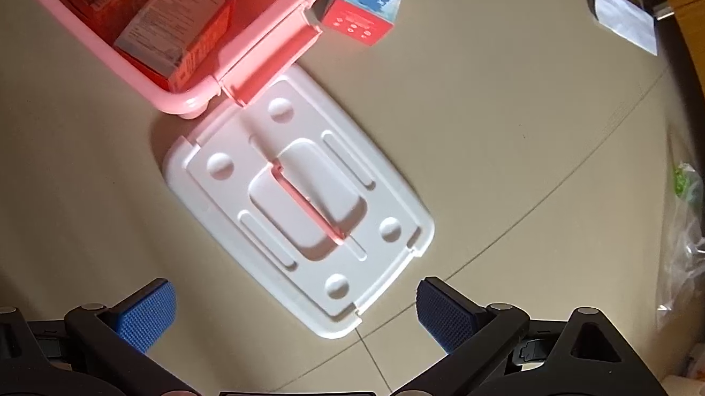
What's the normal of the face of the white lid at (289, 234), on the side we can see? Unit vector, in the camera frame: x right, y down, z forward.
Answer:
x=0.34, y=-0.02, z=-0.94
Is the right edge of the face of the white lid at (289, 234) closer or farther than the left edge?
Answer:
Farther.
